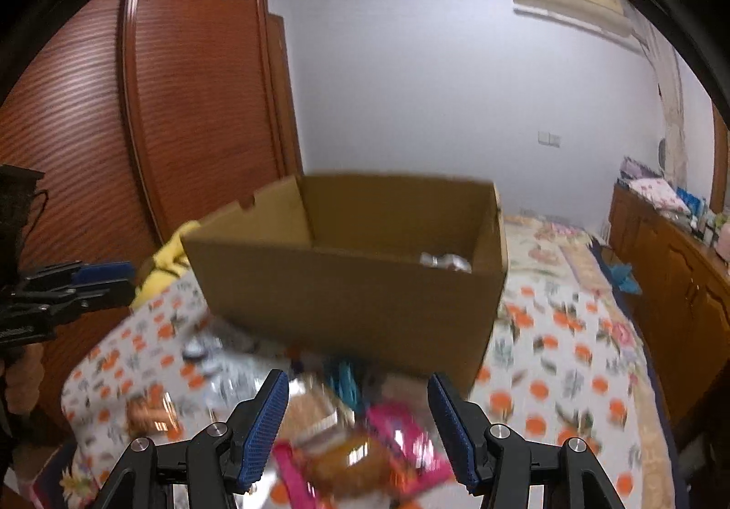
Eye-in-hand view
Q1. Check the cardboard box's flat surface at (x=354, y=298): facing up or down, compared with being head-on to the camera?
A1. down

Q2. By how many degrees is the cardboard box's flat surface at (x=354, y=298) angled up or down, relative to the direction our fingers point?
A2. down by 28 degrees

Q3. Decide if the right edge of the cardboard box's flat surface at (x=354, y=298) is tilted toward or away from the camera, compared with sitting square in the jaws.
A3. toward the camera

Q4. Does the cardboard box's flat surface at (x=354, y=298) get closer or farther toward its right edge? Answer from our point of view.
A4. closer

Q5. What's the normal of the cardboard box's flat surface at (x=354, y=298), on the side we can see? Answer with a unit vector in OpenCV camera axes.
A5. [-0.36, 0.50, -0.79]

